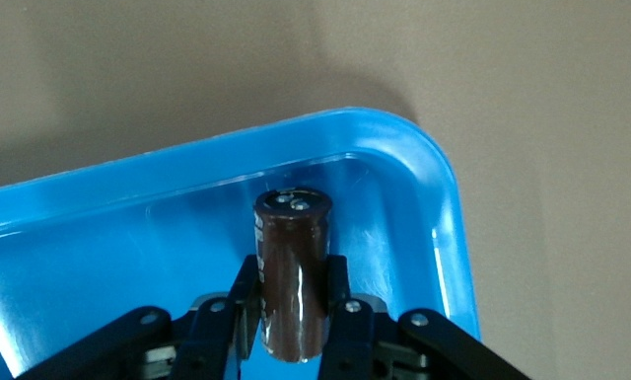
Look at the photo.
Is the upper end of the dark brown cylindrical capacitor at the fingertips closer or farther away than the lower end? Closer.
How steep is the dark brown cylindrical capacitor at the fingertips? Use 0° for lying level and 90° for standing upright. 1 deg.
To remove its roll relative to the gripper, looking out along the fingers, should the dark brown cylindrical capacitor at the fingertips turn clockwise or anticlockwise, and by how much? 0 deg.
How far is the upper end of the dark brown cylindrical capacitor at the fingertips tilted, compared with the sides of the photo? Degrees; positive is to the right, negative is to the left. -2
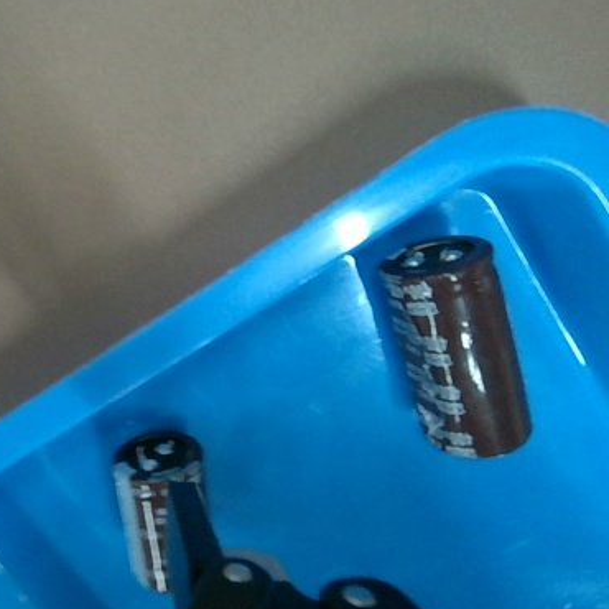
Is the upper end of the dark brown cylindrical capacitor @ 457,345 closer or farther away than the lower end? Closer.
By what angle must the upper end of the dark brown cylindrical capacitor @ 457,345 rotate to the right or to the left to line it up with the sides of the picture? Turn it 15 deg right.
